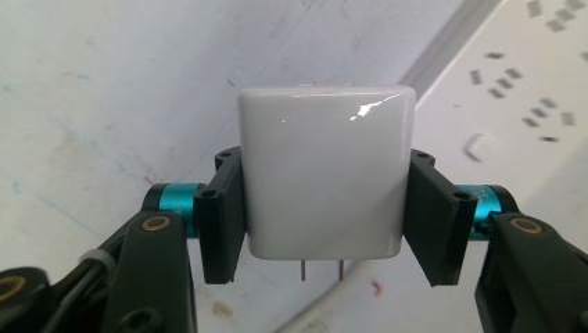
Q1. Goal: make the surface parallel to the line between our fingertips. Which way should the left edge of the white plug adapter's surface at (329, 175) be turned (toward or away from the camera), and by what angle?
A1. Turn it toward the camera by 2°

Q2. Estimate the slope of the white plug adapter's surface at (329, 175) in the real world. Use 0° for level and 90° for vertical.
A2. 5°

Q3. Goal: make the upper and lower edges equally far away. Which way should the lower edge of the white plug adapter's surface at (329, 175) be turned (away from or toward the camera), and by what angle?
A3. Turn it toward the camera by 17°

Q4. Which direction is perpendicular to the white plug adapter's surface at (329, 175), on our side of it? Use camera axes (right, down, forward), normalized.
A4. x=-0.03, y=0.27, z=-0.96

